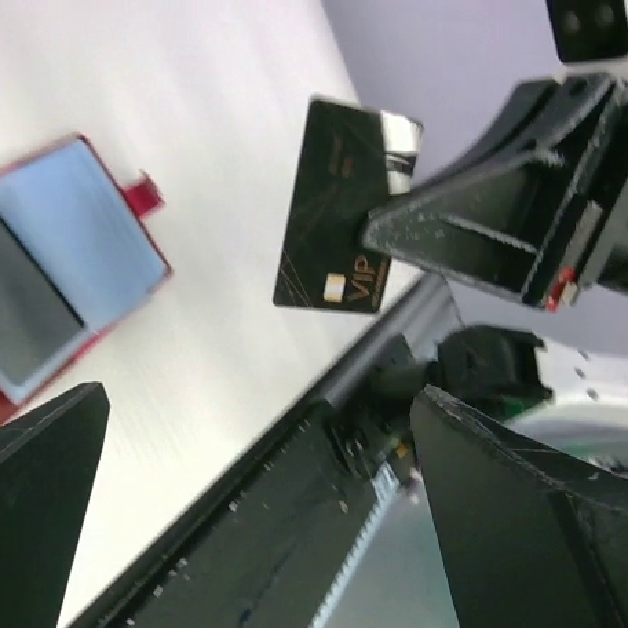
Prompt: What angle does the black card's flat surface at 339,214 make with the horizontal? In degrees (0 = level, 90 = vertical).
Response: 45 degrees

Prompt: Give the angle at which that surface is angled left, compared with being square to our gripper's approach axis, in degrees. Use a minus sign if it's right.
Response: -18

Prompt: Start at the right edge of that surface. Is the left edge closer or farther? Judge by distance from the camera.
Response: Closer

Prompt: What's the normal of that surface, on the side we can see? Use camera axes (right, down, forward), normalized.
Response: x=0.36, y=0.26, z=-0.90

